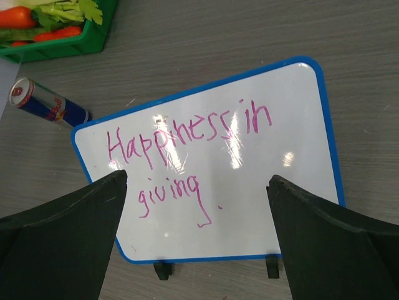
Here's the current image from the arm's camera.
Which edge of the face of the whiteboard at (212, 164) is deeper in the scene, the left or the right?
left
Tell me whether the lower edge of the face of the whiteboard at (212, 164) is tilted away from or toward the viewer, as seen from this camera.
away
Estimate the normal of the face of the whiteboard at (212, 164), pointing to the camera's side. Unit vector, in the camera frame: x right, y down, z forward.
x=-0.28, y=0.32, z=-0.91
